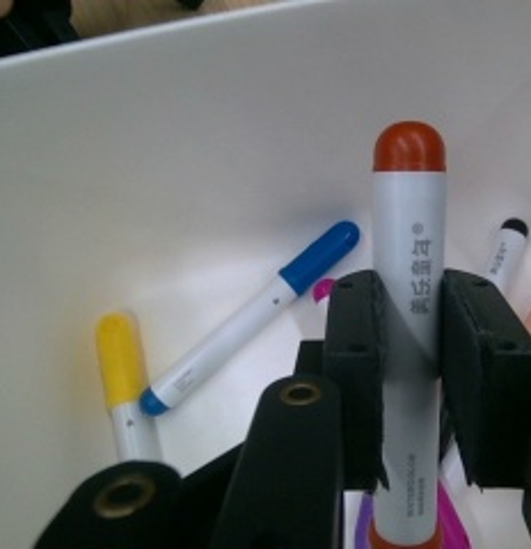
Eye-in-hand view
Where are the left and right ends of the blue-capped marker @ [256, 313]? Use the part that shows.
[144, 412] and [355, 225]
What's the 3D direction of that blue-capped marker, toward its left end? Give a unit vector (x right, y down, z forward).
x=-0.74, y=0.67, z=0.04
